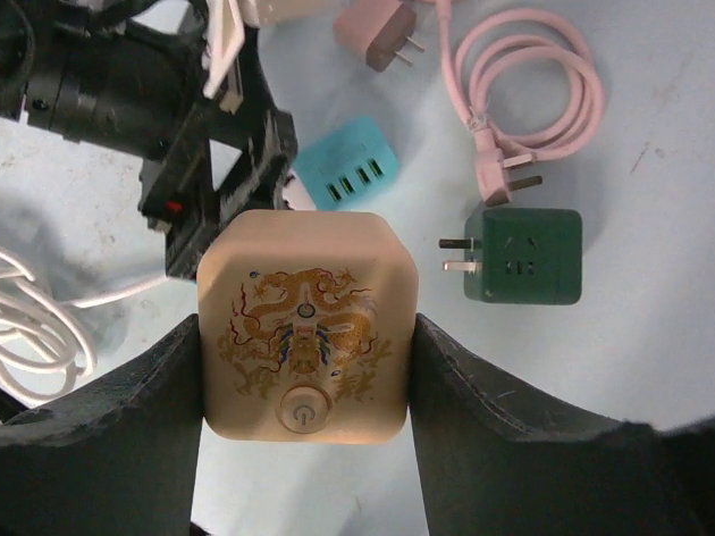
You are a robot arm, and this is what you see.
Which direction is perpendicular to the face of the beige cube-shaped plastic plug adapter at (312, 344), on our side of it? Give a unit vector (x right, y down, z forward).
(0.10, 0.25, -0.96)

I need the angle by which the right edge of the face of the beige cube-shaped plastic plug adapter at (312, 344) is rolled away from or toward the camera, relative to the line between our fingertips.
away from the camera by 1 deg

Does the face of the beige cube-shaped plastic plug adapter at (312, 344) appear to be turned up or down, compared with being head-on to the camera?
down

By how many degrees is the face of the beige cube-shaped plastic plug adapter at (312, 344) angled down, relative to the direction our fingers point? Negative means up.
-37

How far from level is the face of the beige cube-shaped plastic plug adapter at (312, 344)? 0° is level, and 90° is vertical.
17 deg

